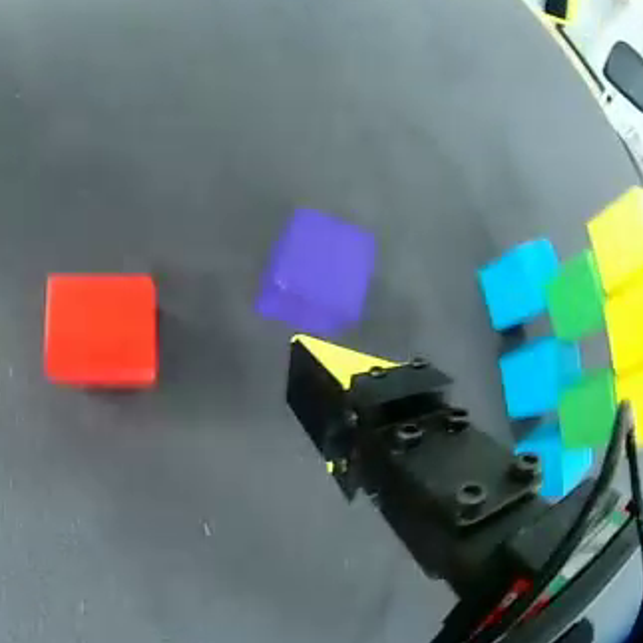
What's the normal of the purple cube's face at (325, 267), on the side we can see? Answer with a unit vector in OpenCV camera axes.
x=0.38, y=-0.22, z=-0.90
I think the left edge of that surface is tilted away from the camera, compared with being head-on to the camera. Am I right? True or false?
False
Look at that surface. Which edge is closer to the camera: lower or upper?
The lower edge
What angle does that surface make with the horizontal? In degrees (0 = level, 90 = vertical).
1°
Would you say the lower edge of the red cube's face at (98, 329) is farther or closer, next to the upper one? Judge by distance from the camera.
Closer
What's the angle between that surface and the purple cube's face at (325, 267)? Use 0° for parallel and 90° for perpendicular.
2°
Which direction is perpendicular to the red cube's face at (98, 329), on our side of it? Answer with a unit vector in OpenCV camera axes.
x=0.39, y=-0.25, z=-0.89
